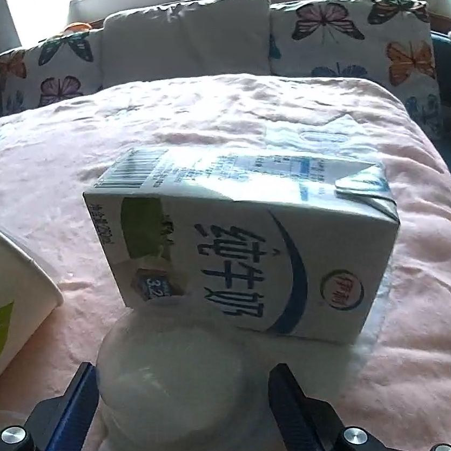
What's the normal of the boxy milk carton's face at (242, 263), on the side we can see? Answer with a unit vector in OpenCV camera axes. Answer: [-0.23, 0.60, -0.77]
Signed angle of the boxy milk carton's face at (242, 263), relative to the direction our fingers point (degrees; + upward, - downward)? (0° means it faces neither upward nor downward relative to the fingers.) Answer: -34
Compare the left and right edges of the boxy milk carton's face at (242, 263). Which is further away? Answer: the left edge
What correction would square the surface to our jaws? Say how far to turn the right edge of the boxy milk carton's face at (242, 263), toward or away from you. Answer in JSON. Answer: {"turn": "away", "degrees": 19}
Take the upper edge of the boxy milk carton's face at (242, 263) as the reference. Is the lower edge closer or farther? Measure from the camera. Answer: farther
